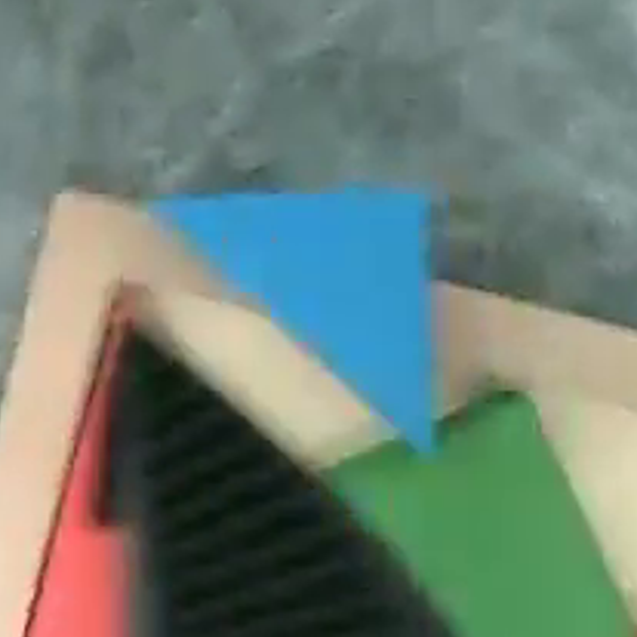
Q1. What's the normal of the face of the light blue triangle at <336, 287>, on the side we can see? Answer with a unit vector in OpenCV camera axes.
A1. [0.14, 0.09, -0.99]

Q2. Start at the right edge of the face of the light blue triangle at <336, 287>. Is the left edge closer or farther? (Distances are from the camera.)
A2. closer

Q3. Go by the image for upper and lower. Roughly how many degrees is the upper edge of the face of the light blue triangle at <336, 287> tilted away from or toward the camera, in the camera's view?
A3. toward by 4°

